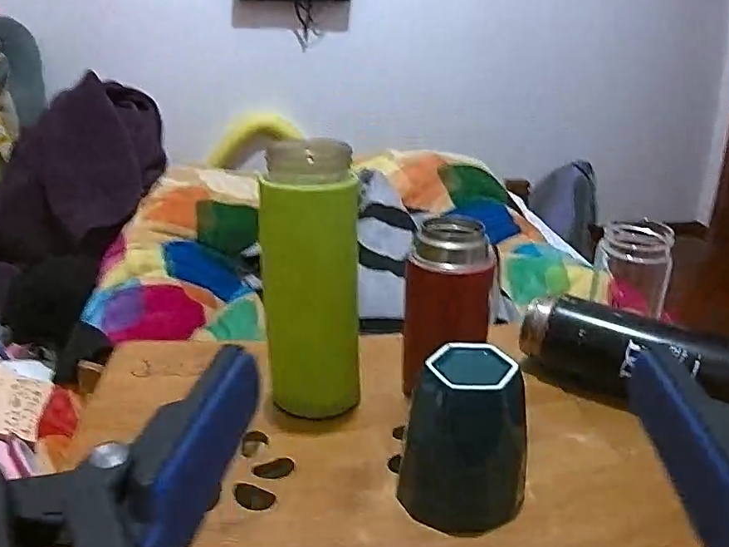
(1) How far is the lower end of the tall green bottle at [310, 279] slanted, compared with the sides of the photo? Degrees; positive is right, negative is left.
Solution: 3
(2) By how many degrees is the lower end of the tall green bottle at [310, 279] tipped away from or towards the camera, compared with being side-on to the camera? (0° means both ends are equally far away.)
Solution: away from the camera by 25°
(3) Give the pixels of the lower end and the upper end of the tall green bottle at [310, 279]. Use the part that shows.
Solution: [320, 418] and [307, 139]
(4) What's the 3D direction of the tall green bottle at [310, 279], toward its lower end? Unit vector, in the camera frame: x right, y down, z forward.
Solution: [0.00, 0.92, 0.38]
